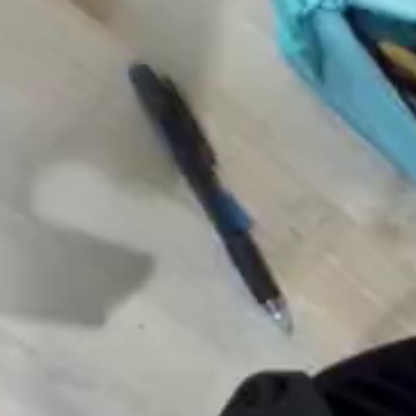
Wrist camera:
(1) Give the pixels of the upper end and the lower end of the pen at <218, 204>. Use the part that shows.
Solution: <142, 62> and <288, 333>
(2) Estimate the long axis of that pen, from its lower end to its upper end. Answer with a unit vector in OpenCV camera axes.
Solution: x=-0.41, y=-0.90, z=0.17
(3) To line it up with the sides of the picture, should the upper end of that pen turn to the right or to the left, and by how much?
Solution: turn it 28 degrees to the right
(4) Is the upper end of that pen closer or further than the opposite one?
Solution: further
